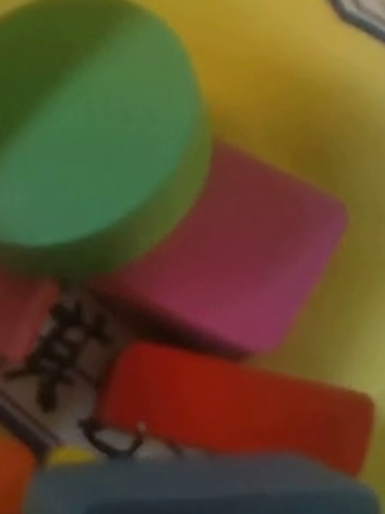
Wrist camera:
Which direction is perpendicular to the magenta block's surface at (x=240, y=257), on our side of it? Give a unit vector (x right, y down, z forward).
x=0.22, y=-0.14, z=-0.97
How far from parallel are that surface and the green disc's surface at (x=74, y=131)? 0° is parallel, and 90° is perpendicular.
7°.
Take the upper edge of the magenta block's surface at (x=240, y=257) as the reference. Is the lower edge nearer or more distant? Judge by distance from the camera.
Nearer.
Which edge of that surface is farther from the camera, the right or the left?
Right.
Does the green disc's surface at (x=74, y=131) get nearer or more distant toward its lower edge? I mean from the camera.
Nearer.
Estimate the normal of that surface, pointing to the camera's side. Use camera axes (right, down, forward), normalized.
x=0.11, y=-0.20, z=-0.97
